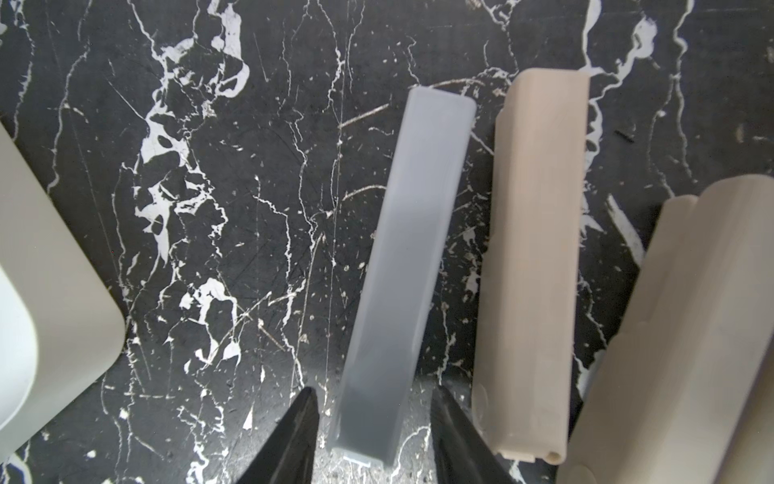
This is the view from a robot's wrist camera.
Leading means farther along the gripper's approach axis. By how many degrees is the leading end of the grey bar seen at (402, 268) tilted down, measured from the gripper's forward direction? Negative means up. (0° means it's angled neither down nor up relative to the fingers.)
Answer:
-60
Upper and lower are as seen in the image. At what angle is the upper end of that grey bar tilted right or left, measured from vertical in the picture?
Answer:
right by 14°
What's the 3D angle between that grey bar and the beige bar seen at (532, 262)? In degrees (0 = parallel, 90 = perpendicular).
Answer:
10°
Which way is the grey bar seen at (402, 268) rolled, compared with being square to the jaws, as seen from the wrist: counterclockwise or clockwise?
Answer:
clockwise
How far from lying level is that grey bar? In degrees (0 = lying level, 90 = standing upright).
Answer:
0°
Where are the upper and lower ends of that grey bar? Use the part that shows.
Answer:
(446, 91) and (354, 460)
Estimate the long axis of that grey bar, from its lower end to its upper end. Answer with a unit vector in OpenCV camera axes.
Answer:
x=0.26, y=-0.96, z=0.08
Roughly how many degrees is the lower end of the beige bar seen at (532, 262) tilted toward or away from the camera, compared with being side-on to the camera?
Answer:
toward the camera by 1°
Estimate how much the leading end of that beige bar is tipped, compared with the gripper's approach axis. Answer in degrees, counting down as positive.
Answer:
-62
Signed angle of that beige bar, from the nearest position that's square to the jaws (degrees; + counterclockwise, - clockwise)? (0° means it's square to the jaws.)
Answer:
-6
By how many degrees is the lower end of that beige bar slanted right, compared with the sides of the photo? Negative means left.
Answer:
-5
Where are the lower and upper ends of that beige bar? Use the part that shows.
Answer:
(515, 461) and (548, 65)
